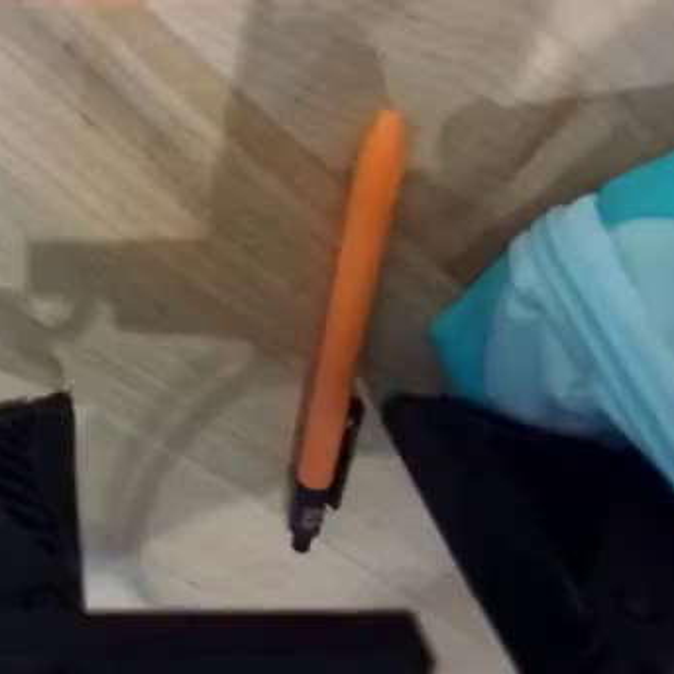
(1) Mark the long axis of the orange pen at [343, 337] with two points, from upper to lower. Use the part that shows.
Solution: [390, 110] and [297, 550]
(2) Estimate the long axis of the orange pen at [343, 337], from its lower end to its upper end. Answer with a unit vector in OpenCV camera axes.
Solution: x=0.15, y=-0.81, z=-0.56
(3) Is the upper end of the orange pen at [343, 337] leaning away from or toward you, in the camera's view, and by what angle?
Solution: Toward by 37°
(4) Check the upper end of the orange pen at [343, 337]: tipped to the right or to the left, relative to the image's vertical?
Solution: Right
